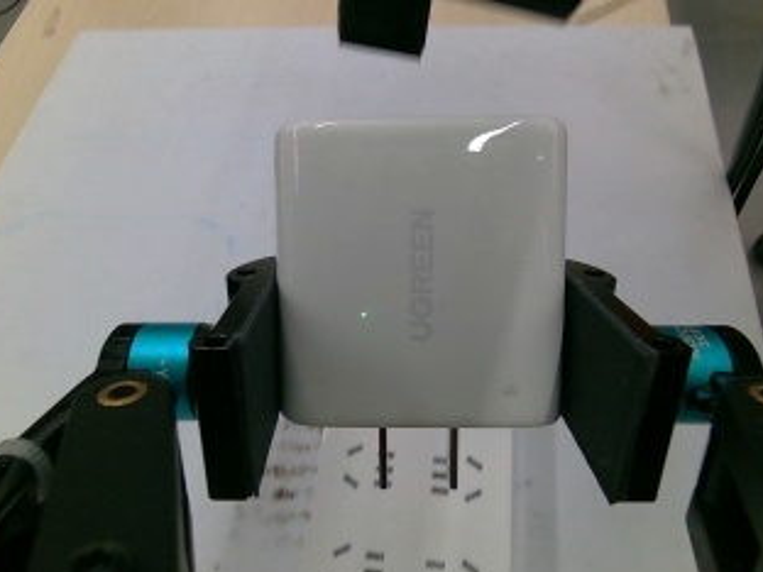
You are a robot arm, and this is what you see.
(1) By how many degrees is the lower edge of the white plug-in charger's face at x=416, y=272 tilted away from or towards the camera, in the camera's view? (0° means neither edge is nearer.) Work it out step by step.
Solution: Normal (right, down, forward): (-0.04, 0.05, -1.00)
Result: 2° away from the camera
